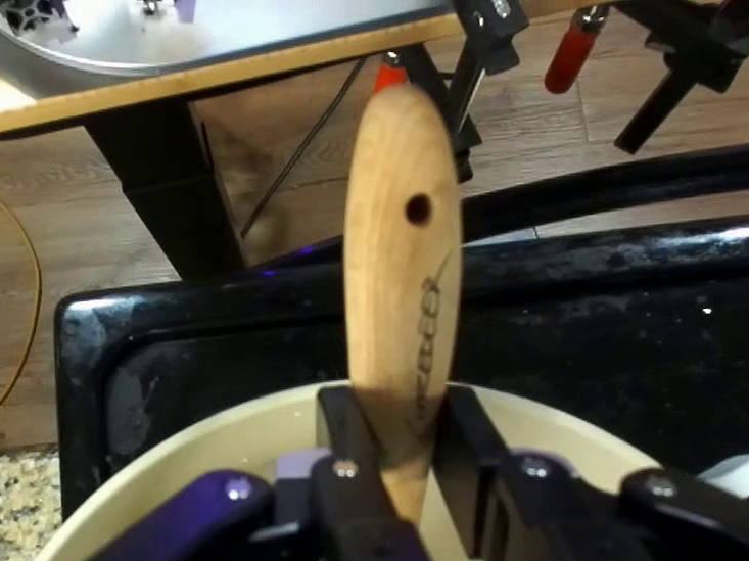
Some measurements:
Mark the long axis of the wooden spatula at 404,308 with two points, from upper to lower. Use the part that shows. 407,84 and 401,522
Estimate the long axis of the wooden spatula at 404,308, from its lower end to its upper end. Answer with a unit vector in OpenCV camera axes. [-0.01, -0.98, -0.22]
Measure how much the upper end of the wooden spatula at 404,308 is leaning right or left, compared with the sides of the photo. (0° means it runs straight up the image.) 1 degree right.
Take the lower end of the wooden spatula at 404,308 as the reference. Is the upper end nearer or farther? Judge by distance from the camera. Nearer.
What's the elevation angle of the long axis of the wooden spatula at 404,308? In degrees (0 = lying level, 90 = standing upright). 27 degrees.
